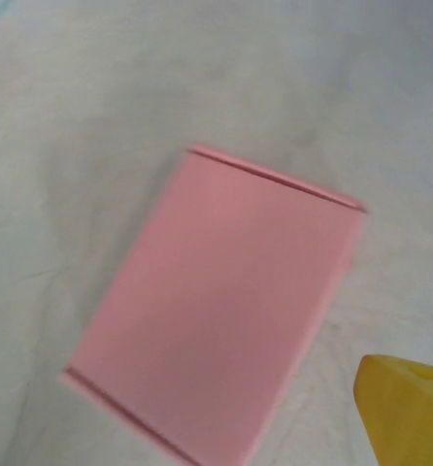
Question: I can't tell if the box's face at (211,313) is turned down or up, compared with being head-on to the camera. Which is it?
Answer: Up

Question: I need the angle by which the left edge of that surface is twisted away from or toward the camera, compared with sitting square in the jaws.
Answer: Away by 18°

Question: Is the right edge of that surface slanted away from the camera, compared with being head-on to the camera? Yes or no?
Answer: No

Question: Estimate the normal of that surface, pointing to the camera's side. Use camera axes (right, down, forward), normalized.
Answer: (-0.17, -0.34, -0.92)

